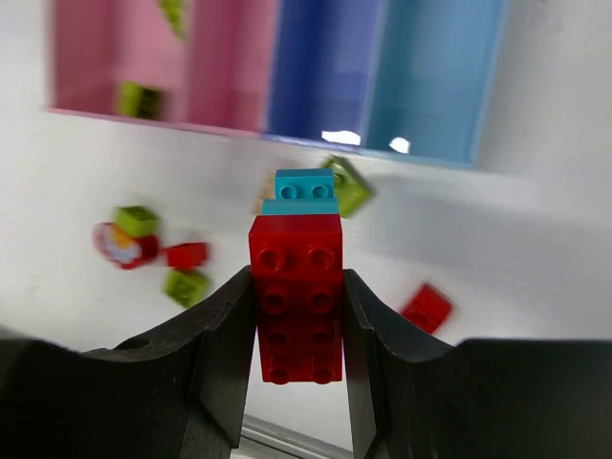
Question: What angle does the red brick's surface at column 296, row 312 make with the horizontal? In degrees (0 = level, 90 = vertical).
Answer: 20 degrees

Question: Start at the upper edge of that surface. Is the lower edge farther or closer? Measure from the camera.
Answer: farther

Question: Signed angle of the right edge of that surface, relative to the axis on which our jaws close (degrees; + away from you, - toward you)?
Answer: -1

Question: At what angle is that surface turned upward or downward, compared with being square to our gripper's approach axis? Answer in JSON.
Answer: {"direction": "up", "degrees": 30}

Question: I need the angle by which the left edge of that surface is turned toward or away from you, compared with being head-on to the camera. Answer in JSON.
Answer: {"direction": "away", "degrees": 5}

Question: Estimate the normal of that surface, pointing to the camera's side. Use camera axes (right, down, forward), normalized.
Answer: (-0.05, 0.35, -0.93)

